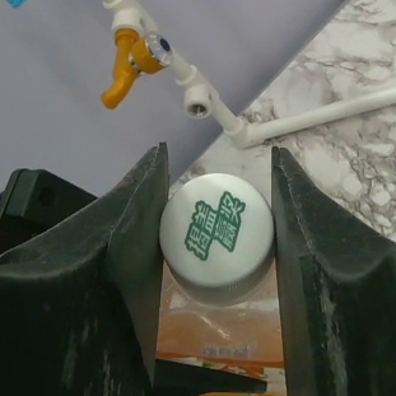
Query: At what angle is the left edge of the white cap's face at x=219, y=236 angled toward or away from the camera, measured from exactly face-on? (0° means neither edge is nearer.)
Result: 3 degrees away
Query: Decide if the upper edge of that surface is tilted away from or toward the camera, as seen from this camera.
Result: away
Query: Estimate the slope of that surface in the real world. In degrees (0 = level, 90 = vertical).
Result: 30 degrees
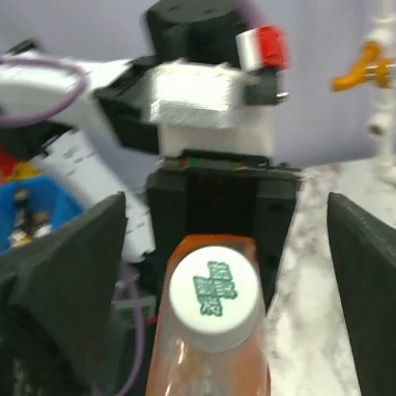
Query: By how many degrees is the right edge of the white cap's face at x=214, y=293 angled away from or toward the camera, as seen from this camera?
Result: 1 degree toward
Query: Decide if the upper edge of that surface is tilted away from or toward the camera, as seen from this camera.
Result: away
